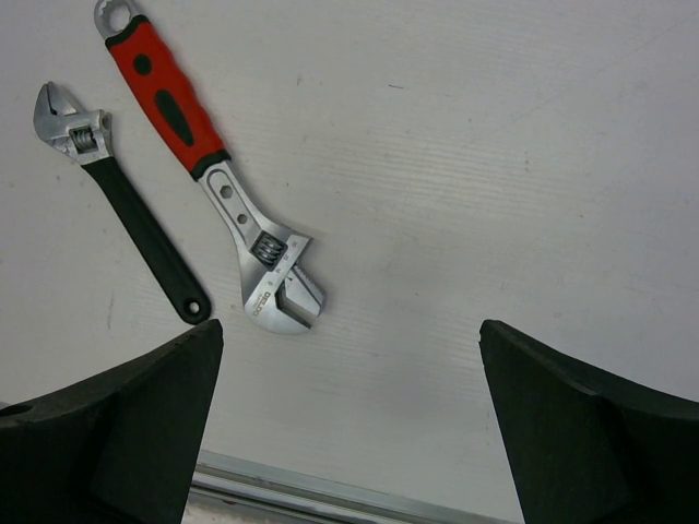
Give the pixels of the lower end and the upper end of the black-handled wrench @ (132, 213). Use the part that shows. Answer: (205, 320) and (45, 84)
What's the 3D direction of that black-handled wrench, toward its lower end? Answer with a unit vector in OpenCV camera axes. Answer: (0.55, 0.83, 0.03)
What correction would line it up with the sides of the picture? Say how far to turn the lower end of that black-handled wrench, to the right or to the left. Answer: turn it 34 degrees to the left
